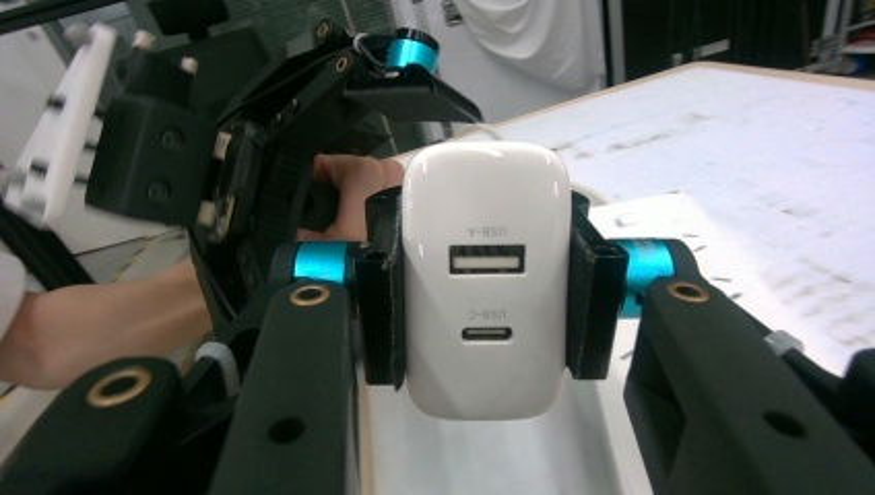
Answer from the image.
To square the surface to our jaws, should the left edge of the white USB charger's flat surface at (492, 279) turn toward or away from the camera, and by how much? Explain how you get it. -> Normal (right, down, forward): x=-0.03, y=0.10, z=-0.99
Line between the fingertips: x=1.00, y=0.01, z=0.01
Result: turn it 2° toward the camera
